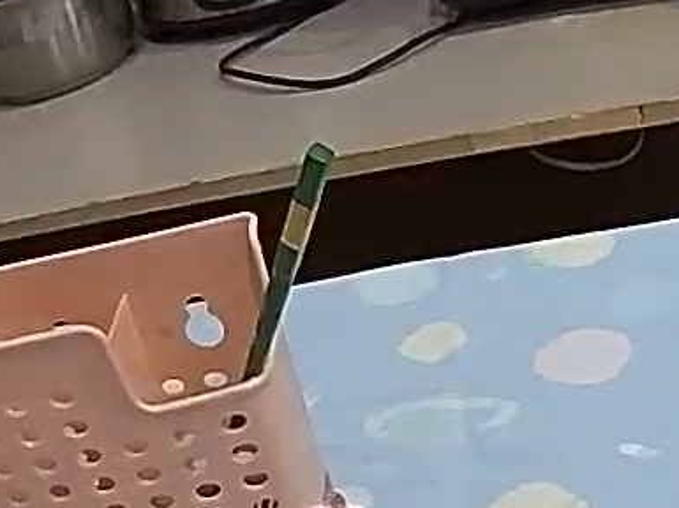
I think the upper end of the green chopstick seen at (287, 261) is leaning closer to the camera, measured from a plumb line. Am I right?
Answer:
yes
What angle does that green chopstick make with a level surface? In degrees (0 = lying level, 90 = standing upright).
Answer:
57°
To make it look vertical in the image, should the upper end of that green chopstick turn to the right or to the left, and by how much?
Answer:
turn it 16° to the left
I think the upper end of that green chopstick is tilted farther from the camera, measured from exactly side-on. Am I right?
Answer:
no
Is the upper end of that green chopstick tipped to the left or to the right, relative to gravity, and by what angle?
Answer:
24° to the right
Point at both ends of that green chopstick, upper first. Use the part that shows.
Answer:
(321, 144) and (252, 378)
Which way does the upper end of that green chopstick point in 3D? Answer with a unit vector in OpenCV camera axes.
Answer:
x=0.23, y=-0.66, z=-0.71
